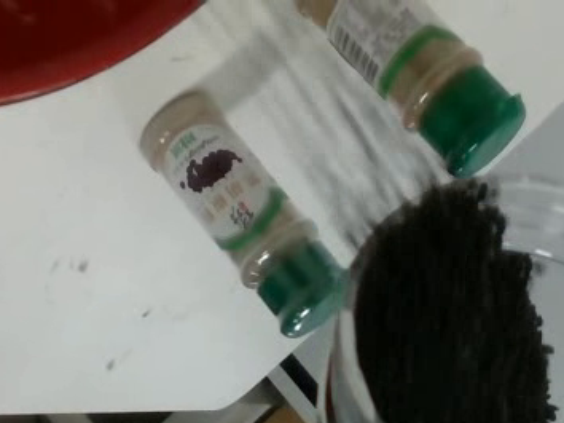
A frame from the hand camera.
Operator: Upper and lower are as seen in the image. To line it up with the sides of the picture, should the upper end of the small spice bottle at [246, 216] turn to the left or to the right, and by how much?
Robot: turn it 38° right
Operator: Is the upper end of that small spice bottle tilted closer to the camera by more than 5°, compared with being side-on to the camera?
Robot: no
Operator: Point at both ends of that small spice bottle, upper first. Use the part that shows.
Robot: [163, 107] and [326, 319]
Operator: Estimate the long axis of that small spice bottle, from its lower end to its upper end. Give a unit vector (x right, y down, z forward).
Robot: (-0.59, -0.74, 0.33)
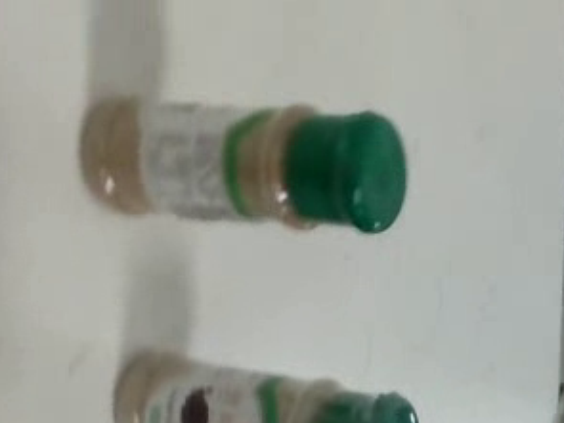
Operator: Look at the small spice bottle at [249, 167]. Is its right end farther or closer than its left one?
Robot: closer
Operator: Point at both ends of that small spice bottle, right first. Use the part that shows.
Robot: [405, 178] and [81, 154]
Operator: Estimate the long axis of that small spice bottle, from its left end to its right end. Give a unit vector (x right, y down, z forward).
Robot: (0.84, 0.05, -0.54)
